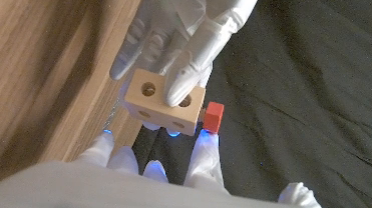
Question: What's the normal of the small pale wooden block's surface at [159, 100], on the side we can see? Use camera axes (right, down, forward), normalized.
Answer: [0.02, -0.36, -0.93]

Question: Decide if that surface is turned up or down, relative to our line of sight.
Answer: up

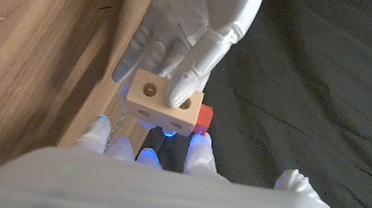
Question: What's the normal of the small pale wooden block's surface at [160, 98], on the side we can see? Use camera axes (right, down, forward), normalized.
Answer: [0.16, -0.39, -0.91]

